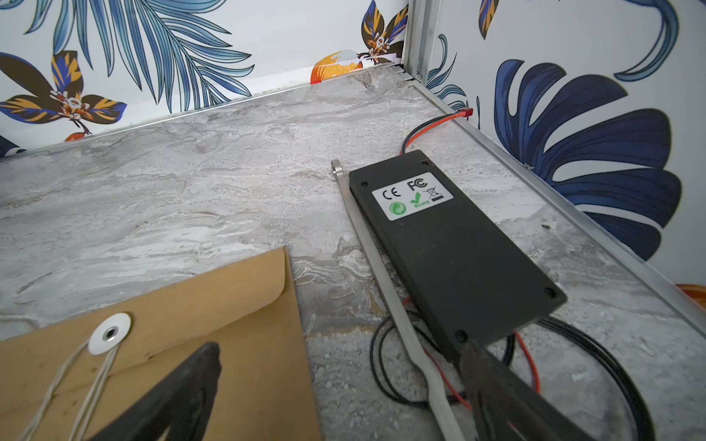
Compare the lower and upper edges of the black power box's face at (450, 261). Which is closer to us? The lower edge.
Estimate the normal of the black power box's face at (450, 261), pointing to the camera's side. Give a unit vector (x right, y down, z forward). [-0.03, -0.63, -0.77]
